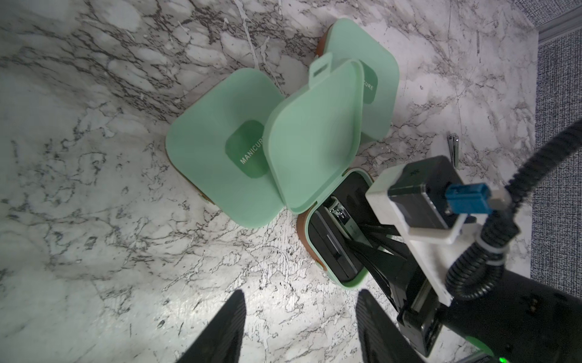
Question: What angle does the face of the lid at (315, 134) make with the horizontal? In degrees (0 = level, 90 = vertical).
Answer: 34°

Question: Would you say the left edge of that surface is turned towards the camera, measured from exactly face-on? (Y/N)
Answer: Y

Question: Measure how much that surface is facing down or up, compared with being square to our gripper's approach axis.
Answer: down by 11°

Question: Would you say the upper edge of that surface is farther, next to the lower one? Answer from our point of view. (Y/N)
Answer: N

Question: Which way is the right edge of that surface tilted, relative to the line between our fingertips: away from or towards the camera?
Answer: away

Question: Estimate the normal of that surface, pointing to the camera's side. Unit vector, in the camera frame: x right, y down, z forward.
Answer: x=0.57, y=0.48, z=-0.66

